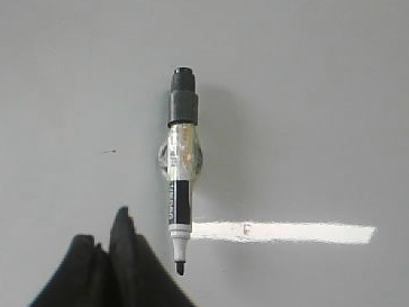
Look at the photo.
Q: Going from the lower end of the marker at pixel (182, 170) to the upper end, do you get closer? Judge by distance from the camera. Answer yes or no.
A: no
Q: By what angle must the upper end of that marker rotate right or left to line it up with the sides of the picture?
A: turn it 2 deg left
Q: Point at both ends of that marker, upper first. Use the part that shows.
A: (185, 68) and (179, 274)
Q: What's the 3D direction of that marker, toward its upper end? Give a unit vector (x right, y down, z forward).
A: x=0.02, y=-0.97, z=0.25
